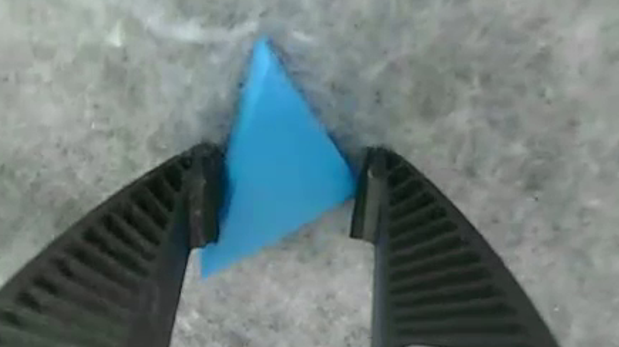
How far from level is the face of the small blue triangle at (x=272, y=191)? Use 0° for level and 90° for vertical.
3°

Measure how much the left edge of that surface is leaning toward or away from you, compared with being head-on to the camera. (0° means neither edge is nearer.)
6° toward me

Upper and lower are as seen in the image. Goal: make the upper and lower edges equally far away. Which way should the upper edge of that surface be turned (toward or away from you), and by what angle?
turn it 31° away from me

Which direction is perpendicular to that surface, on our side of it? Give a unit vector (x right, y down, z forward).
x=0.14, y=0.50, z=-0.86

